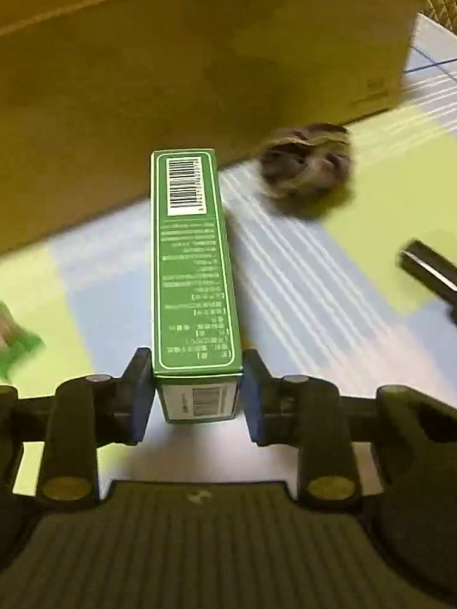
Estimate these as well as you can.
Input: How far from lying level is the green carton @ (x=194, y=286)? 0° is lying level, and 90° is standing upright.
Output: 1 degree
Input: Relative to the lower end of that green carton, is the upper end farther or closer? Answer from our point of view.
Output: Farther
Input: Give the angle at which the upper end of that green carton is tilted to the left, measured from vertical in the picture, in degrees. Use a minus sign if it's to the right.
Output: 3
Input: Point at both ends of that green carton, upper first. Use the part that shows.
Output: (x=186, y=148) and (x=202, y=423)
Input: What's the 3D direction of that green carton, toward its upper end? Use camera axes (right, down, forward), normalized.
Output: (-0.09, -0.86, 0.50)
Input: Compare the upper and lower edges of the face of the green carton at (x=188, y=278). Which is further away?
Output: Upper
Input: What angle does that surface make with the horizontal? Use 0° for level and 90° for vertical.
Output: 2 degrees
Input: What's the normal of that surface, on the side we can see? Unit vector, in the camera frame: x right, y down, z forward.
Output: (0.01, -0.52, -0.85)
